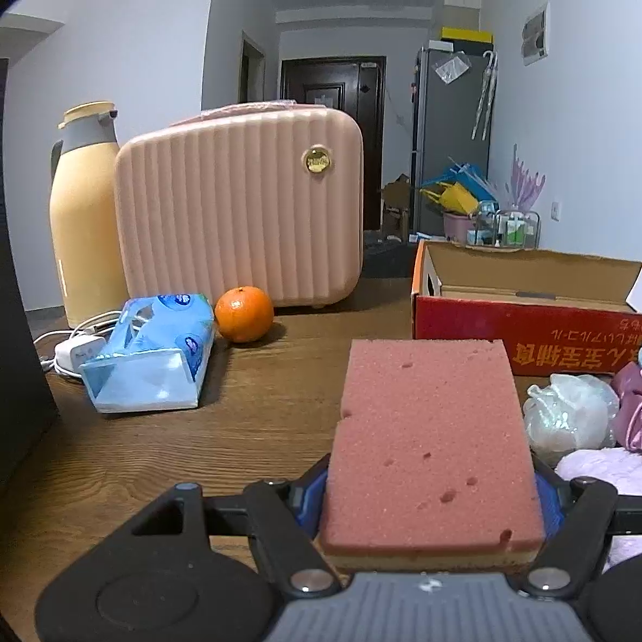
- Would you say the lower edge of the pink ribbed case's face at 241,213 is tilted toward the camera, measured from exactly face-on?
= nope
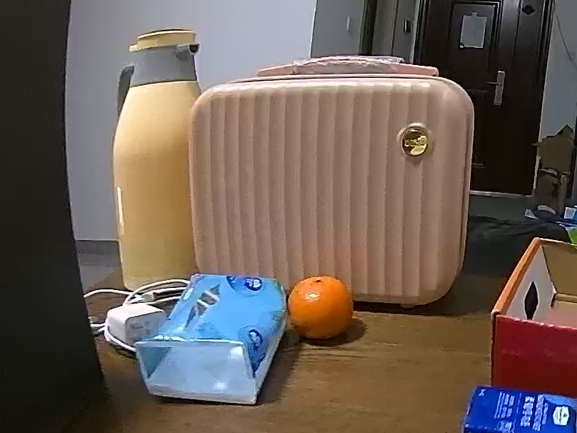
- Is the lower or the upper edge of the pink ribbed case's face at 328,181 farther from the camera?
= lower
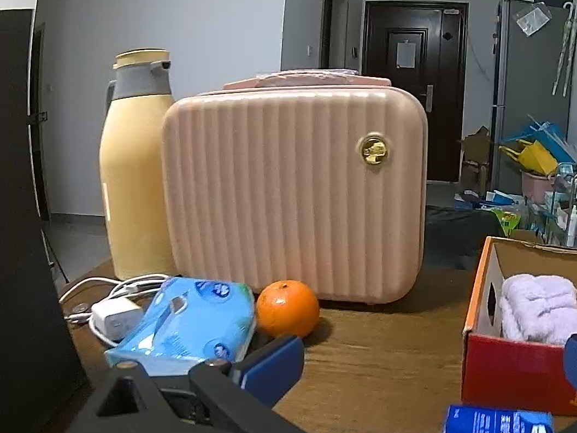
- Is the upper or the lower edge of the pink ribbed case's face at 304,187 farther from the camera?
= lower
